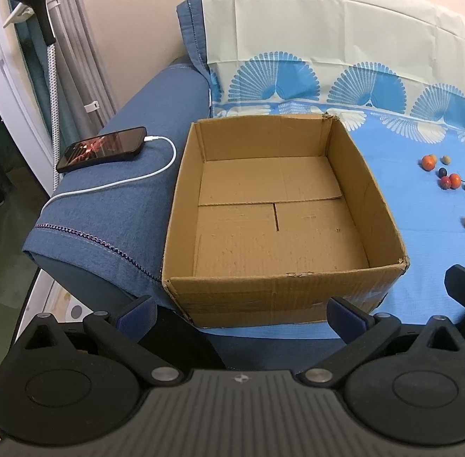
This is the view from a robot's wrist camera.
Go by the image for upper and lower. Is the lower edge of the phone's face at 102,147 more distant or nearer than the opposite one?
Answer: nearer
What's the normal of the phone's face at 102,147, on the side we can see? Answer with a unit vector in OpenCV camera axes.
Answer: (-0.05, -0.59, -0.80)
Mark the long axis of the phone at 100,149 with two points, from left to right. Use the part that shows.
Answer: 54,162 and 148,139
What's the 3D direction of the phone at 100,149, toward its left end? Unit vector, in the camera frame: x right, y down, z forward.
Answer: (-0.99, 0.11, -0.03)
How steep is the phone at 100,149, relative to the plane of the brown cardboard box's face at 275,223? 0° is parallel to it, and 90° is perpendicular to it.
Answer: 3°
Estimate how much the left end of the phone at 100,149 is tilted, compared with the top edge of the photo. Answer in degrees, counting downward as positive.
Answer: 14
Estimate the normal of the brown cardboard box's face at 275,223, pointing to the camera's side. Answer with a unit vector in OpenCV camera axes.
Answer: (-0.10, -0.61, -0.79)
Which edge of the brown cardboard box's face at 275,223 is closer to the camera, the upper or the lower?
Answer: lower
